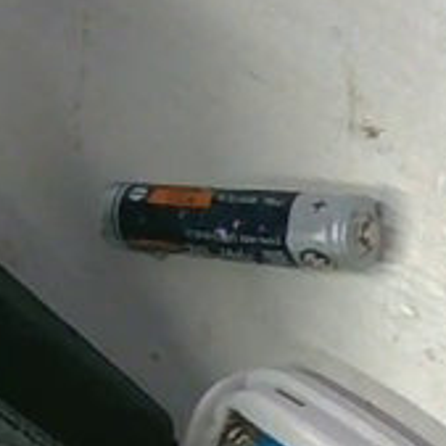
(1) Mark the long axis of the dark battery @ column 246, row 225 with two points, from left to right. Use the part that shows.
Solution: column 104, row 213 and column 382, row 236
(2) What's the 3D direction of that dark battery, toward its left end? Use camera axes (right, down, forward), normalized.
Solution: (-0.81, -0.05, 0.58)
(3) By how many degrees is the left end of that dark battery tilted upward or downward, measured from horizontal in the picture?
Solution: 5 deg up
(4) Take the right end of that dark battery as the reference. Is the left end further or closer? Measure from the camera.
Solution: further
